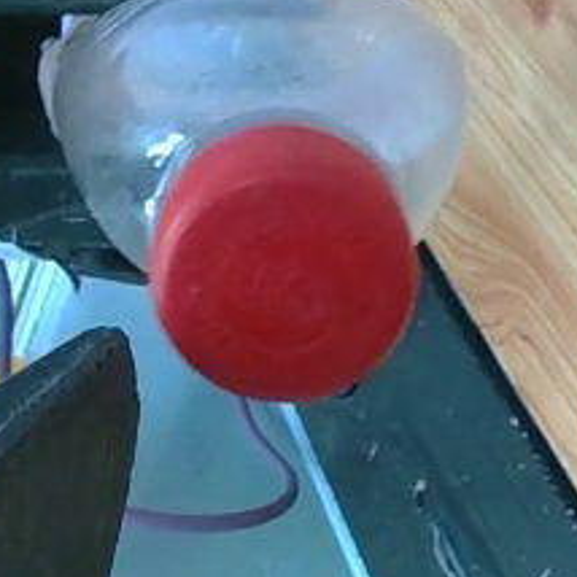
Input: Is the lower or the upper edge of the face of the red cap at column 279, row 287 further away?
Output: Lower
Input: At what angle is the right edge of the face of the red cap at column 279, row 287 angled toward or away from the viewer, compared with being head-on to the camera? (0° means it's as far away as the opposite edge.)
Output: Away by 1°
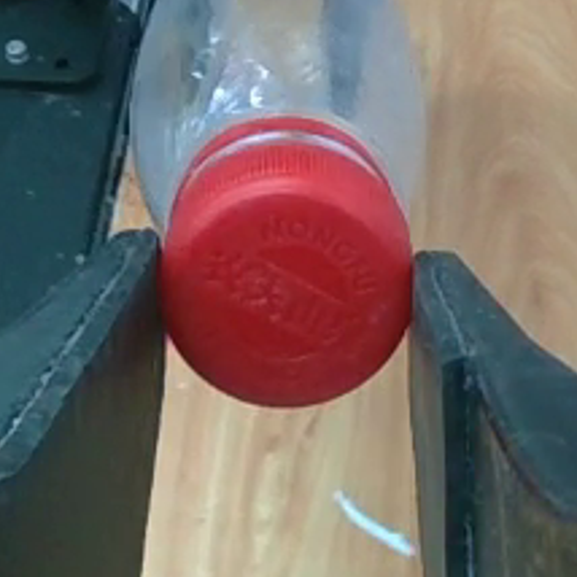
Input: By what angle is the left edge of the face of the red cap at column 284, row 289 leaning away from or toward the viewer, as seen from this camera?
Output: Away by 2°
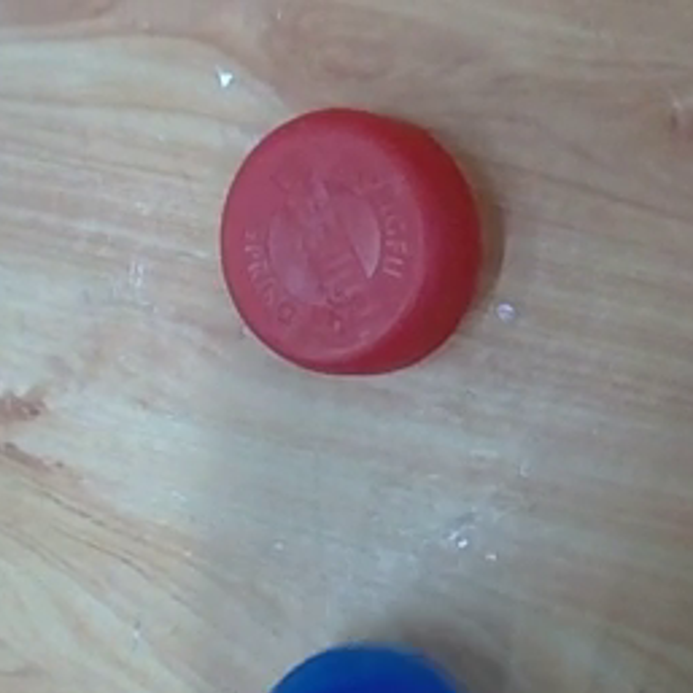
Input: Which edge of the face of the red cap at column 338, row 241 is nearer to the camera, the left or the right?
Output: Right
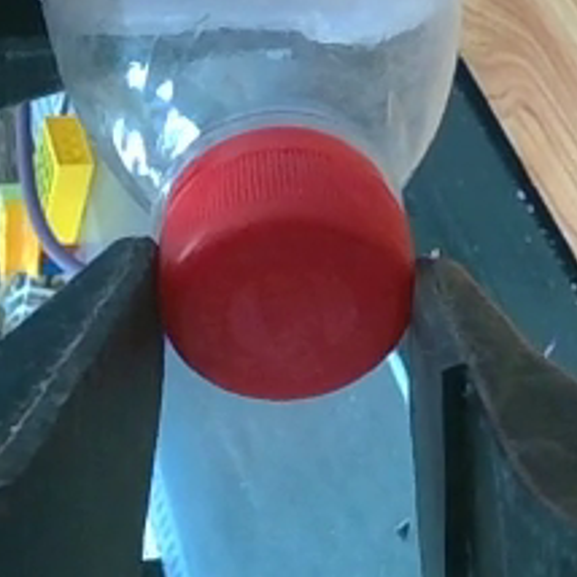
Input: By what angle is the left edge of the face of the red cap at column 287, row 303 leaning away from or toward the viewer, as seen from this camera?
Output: Toward by 1°
